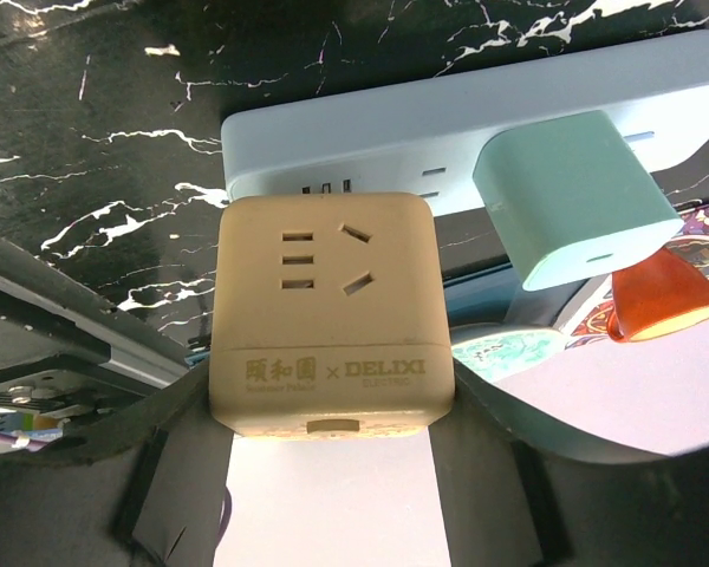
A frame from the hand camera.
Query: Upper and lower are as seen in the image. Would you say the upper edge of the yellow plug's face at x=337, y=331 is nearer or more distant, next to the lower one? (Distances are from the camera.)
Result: more distant
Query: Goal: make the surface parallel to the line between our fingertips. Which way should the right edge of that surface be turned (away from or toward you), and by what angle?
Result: turn it 1° toward me
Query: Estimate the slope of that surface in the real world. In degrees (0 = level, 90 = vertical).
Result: 86°
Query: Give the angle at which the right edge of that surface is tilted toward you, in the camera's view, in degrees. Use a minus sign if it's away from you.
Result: -1
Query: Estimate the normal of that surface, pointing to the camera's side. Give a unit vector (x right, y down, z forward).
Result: (0.05, -0.38, -0.92)
